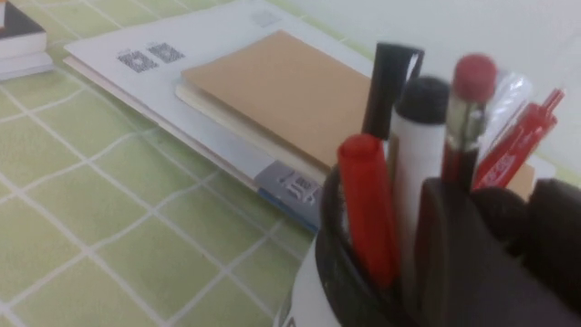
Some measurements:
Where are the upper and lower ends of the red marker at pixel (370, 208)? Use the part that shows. (358, 134) and (382, 287)
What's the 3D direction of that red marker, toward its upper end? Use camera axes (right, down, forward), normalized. x=-0.15, y=-0.99, z=-0.08
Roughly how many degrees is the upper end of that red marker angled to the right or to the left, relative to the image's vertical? 9° left
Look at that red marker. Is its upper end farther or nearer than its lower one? Nearer
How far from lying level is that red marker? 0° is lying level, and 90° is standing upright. 47°
